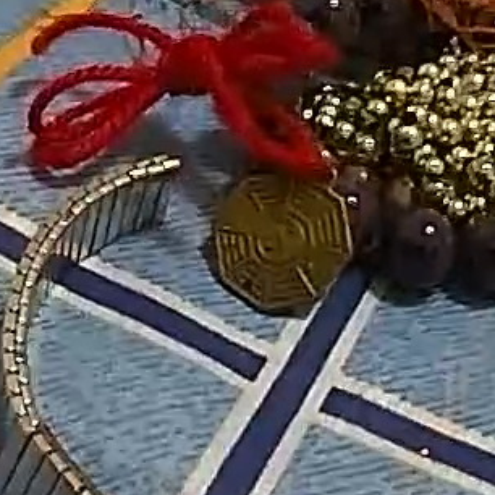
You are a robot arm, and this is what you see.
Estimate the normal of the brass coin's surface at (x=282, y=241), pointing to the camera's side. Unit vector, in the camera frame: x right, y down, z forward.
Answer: (-0.23, -0.23, -0.95)
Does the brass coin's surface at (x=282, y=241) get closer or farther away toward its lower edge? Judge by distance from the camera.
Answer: closer
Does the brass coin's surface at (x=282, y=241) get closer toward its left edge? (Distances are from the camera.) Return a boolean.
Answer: false
